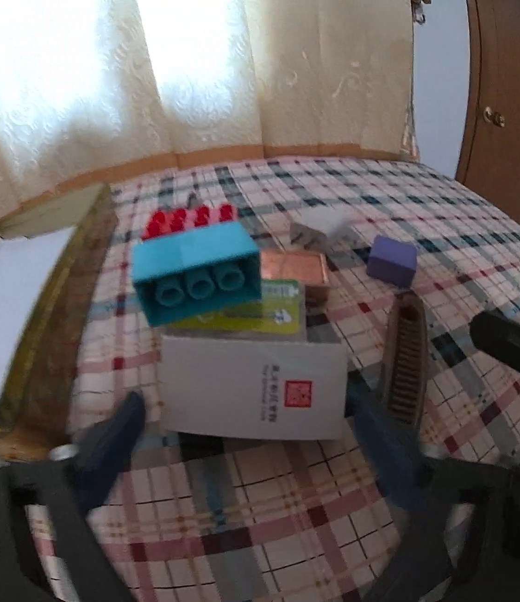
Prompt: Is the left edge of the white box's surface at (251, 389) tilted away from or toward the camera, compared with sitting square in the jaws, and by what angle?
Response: away from the camera by 3°

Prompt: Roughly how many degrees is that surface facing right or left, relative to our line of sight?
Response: left by 2°

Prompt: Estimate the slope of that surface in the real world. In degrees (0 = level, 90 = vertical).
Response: 38°

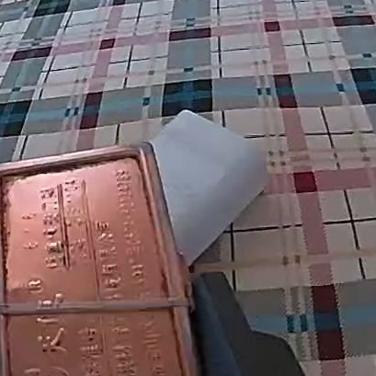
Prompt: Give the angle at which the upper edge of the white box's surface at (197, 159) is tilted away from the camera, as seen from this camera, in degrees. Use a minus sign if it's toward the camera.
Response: 44

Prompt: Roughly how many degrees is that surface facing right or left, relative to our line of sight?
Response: left by 10°

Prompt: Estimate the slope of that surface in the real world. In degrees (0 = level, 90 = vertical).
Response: 3°

